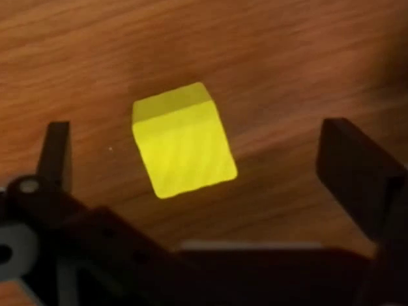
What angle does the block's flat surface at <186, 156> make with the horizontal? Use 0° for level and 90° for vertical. 2°.
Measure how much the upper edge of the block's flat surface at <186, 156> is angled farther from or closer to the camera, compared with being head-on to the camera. Closer by 18°.
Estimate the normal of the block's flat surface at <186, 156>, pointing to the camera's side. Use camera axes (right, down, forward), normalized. (0.10, 0.31, -0.95)
